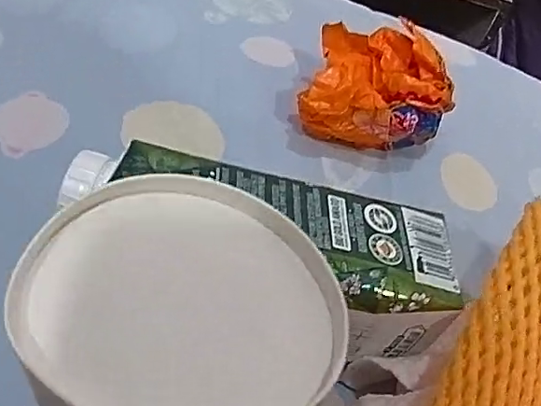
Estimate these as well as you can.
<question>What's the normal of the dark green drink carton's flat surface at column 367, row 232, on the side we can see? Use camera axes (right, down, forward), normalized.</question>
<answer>x=0.33, y=-0.67, z=-0.67</answer>
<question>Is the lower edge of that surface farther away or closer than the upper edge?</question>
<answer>Closer.</answer>
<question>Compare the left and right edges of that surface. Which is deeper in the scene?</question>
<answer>Right.</answer>
